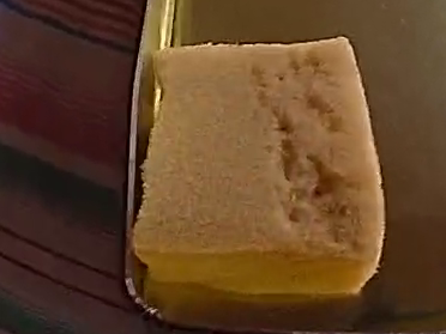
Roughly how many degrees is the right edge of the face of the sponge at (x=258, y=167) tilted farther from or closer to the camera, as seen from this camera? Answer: 7° farther
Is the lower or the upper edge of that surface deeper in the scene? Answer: Upper
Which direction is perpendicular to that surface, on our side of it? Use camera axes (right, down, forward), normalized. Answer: (0.07, -0.45, -0.89)
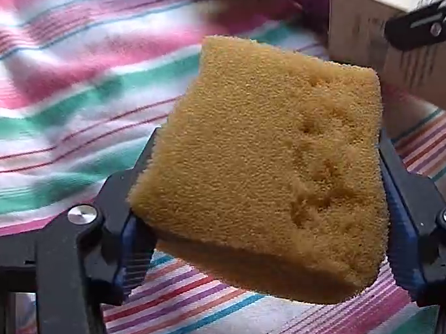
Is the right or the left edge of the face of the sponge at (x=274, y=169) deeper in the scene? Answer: Right
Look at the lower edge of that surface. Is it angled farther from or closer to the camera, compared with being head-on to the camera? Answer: Closer
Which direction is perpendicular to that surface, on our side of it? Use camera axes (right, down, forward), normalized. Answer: (0.12, -0.41, -0.90)
